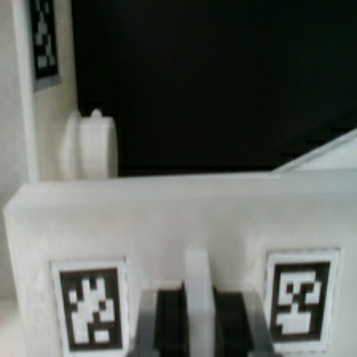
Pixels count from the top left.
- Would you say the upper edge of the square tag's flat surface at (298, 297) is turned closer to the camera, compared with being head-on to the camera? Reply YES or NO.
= YES
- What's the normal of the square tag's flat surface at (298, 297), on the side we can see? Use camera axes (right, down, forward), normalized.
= x=0.02, y=0.27, z=-0.96
